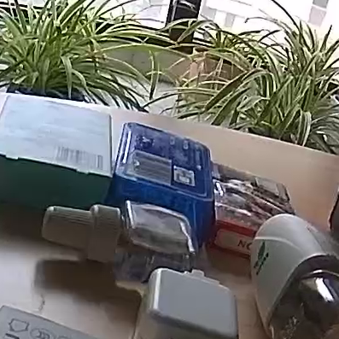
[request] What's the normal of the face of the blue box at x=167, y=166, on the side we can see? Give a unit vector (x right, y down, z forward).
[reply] [0.20, -0.89, -0.42]
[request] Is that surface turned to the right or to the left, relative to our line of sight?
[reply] To the right.
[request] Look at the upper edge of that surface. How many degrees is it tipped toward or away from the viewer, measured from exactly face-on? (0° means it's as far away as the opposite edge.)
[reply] 65 degrees away from the viewer.
